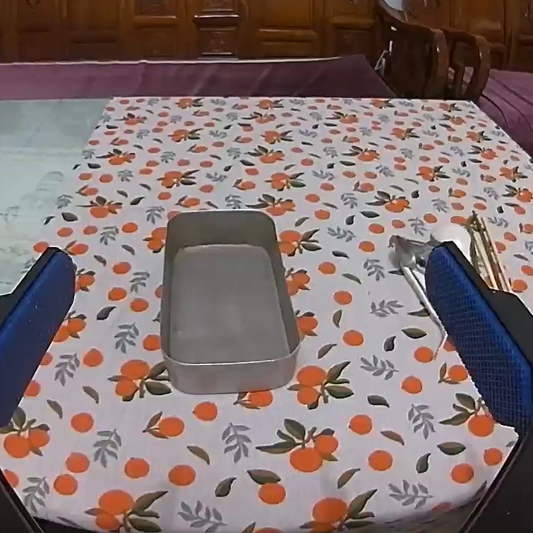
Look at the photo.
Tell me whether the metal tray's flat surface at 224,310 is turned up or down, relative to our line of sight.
up
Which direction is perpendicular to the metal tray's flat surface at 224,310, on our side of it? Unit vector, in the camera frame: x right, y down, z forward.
(0.05, -0.70, -0.72)
